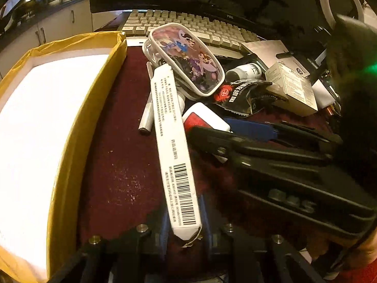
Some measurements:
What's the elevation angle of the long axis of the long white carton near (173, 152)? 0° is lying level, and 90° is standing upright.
13°
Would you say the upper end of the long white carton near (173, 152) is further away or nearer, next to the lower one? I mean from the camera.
Further away
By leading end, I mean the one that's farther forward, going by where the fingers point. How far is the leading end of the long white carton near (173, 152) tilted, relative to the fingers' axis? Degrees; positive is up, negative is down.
63
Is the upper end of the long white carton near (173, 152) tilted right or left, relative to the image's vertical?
Left
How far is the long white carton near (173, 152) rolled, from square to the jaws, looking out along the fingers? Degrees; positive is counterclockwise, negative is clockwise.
11
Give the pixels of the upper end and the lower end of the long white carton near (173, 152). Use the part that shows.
(161, 64) and (188, 240)
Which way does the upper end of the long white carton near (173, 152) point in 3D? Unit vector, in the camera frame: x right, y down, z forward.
(-0.17, -0.95, 0.28)
